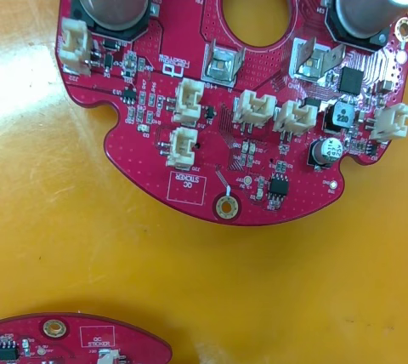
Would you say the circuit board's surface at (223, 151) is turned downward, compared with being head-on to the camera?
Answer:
No
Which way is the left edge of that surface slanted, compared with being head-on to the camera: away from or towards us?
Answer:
Towards
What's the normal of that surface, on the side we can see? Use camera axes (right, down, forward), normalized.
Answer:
(0.20, -0.09, -0.98)
